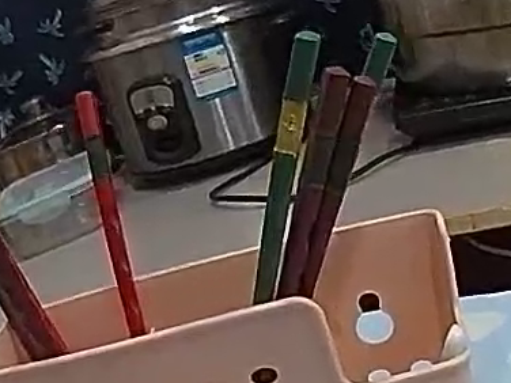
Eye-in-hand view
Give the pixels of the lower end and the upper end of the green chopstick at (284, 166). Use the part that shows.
(263, 304) and (307, 29)
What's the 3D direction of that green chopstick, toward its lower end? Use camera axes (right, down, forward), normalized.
x=-0.11, y=0.88, z=0.46
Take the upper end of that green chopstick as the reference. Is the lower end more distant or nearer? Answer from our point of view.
more distant
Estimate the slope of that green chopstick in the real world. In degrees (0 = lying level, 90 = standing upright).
65°
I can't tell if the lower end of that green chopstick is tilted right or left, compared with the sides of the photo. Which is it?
left
